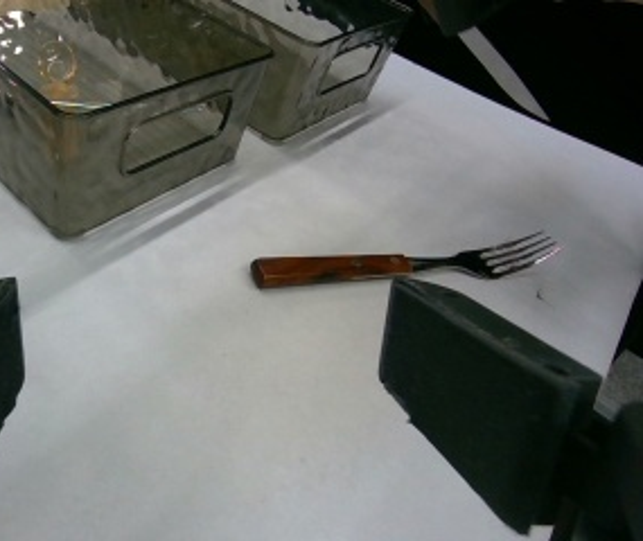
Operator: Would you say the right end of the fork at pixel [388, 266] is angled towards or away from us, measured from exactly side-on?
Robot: Away
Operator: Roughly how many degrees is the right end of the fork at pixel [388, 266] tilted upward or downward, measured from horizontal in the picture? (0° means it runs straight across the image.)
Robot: 3° up
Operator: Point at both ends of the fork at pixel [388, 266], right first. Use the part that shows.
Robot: [561, 256] and [251, 274]
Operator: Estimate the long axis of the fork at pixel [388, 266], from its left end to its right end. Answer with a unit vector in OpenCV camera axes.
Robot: [0.81, -0.05, 0.59]
